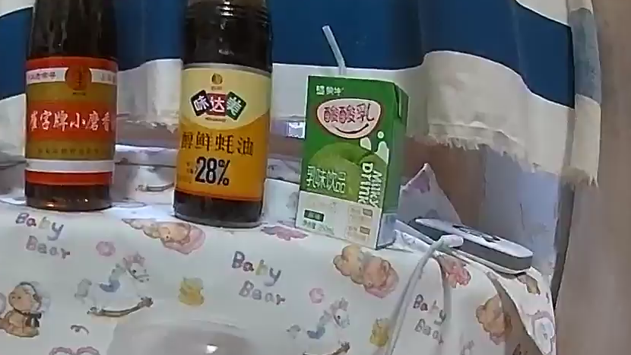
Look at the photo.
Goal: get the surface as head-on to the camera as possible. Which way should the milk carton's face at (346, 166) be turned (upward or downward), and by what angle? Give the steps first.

Normal (right, down, forward): x=-0.42, y=-0.05, z=-0.91
Result: Turn it 5 degrees down.

